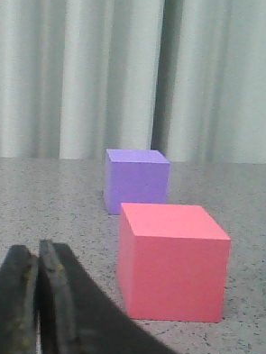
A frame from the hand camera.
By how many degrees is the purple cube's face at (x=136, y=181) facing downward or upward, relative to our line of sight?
18 deg down
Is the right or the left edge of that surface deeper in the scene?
right
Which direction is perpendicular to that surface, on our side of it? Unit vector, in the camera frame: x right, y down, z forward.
[0.14, 0.30, -0.94]
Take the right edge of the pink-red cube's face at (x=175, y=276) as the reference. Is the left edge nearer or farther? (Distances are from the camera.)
nearer
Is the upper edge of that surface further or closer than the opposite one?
closer
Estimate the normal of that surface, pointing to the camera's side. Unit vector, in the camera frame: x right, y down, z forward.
[0.13, 0.30, -0.94]
